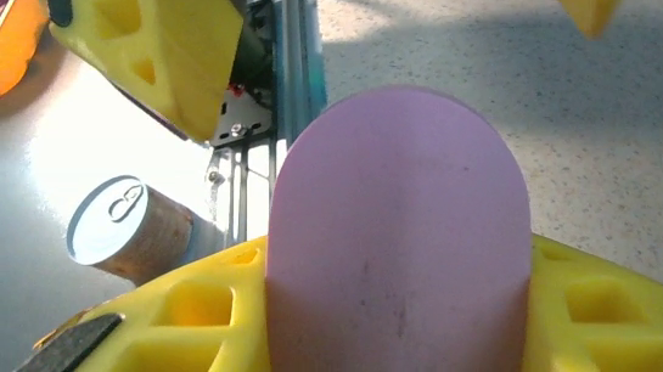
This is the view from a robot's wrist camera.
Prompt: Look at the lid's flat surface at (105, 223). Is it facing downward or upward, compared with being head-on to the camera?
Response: Upward

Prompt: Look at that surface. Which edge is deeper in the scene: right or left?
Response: The left edge

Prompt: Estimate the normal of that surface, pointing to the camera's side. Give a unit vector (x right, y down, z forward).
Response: (-0.40, -0.42, -0.81)

